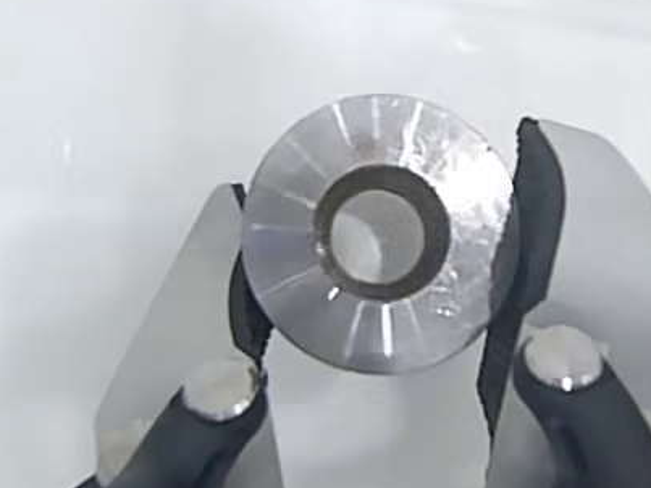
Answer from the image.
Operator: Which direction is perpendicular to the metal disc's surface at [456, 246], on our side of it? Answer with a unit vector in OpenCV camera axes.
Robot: [-0.08, -0.08, -0.99]
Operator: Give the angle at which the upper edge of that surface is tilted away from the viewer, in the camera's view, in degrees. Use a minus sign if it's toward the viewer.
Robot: 4
